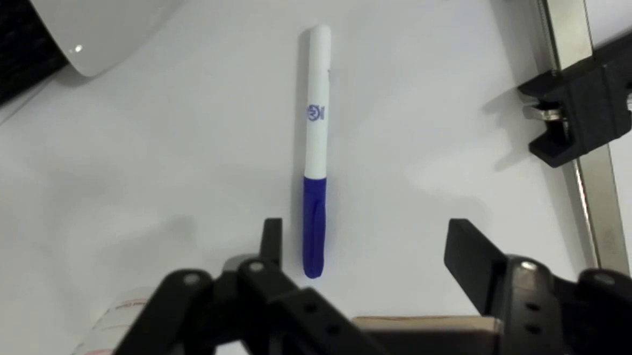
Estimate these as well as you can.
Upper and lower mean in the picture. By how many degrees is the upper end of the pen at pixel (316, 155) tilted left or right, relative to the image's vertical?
Right by 2 deg
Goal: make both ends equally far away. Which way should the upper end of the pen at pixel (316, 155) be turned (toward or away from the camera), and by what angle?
Turn it away from the camera by 13 deg
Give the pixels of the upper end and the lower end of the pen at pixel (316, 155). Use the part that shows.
(321, 25) and (311, 277)
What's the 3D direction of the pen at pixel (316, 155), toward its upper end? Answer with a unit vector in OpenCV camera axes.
x=0.04, y=-0.96, z=-0.26
